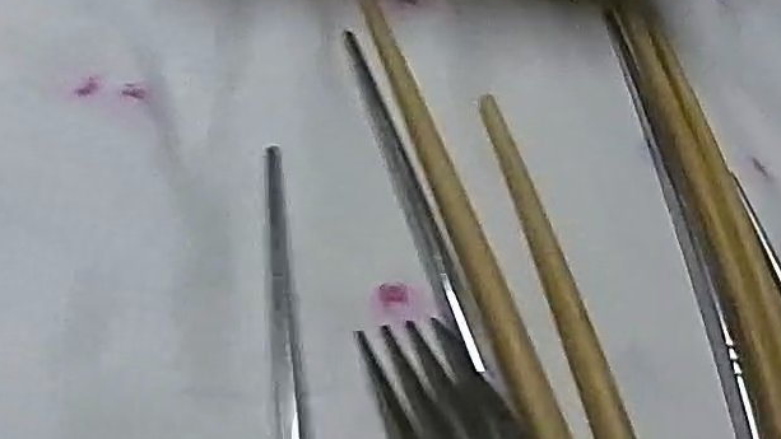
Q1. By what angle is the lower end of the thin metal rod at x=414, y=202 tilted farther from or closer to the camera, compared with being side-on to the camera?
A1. 33° closer to the camera.

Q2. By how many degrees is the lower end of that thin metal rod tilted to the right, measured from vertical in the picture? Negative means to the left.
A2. 22

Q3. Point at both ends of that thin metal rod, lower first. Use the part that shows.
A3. x=483, y=374 and x=344, y=31

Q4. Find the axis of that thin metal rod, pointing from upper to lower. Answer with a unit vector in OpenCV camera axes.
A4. [0.31, 0.80, -0.51]

